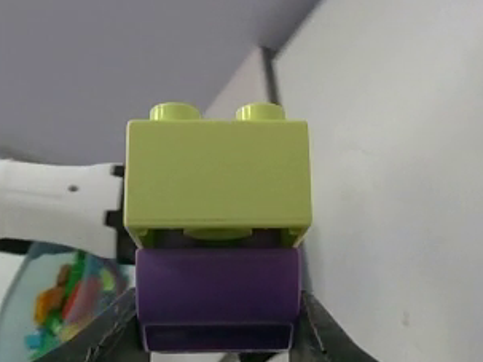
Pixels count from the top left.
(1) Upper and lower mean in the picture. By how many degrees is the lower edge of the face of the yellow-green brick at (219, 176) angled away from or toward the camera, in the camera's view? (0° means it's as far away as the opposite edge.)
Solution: toward by 16°
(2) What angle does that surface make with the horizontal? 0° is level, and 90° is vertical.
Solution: 64°
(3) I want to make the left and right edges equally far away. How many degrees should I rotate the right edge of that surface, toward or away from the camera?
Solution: turn it toward the camera by 2°
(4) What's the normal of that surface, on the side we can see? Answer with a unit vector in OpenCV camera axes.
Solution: [0.06, -0.27, -0.96]
